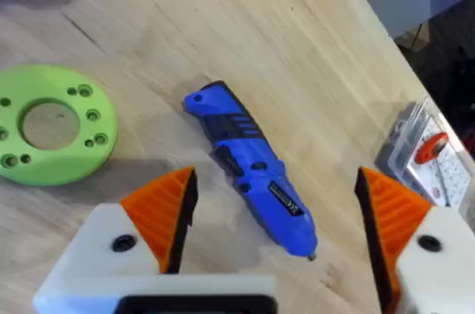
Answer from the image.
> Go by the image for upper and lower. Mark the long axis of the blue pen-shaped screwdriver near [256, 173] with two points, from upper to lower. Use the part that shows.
[204, 85] and [308, 262]
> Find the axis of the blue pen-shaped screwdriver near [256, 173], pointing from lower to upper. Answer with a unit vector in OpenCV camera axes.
[-0.50, -0.84, -0.20]
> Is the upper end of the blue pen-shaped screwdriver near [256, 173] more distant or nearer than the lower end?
Nearer.
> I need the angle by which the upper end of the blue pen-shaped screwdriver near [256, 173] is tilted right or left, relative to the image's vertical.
31° left.
